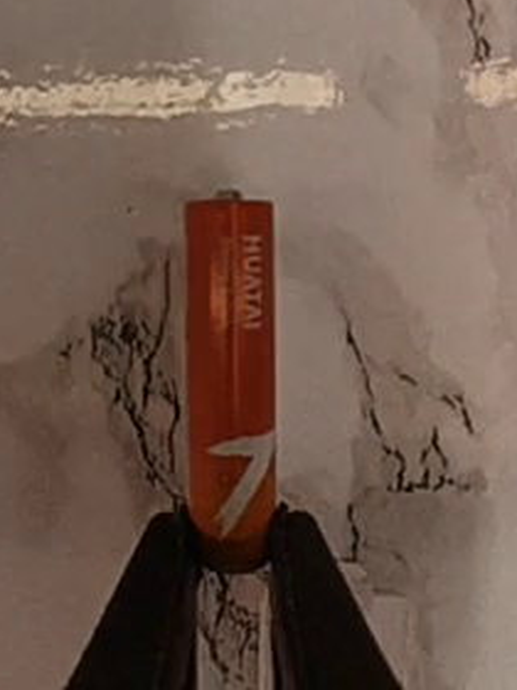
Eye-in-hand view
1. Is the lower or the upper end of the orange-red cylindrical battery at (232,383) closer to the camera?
the upper end
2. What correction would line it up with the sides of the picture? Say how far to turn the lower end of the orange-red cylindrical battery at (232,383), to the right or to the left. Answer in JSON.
{"turn": "right", "degrees": 1}
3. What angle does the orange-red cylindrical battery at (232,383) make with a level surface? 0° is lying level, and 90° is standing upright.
10°
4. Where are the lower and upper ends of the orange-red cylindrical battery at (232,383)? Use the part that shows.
(229,570) and (234,195)
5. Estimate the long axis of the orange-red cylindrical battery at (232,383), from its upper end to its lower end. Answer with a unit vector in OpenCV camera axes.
[-0.01, 0.99, 0.10]
